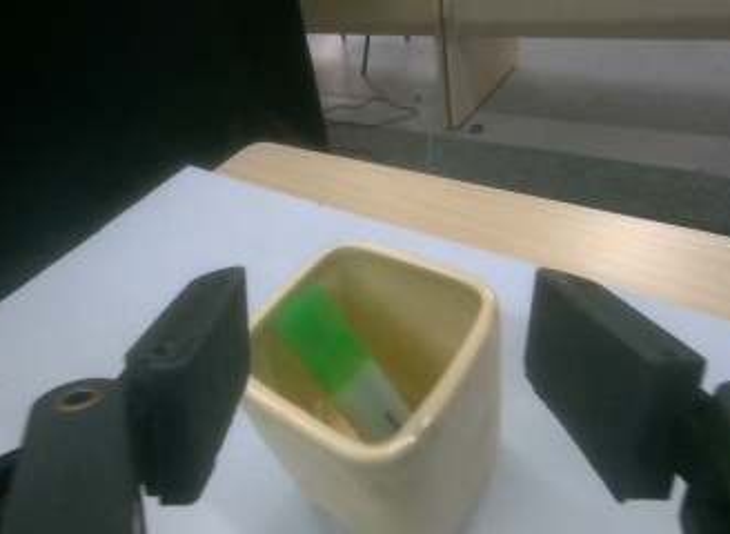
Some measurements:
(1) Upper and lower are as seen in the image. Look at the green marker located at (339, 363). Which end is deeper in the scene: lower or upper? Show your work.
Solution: Ends: lower (392, 433); upper (289, 297)
Axis, upper to lower (right, down, forward): [0.57, 0.80, 0.19]
Result: lower
